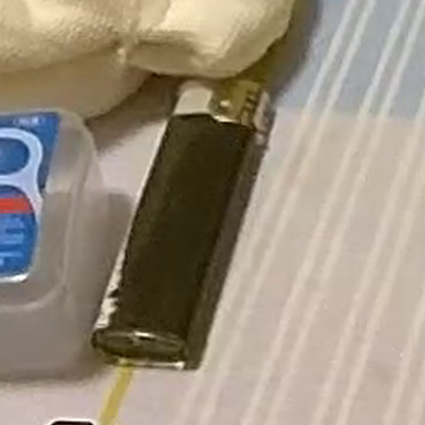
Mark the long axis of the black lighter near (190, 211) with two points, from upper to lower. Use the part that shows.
(243, 50) and (140, 372)

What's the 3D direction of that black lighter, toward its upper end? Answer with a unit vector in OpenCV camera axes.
x=0.24, y=-0.75, z=0.62

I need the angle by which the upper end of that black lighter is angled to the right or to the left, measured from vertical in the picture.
Right by 18°

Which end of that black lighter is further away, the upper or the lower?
Upper

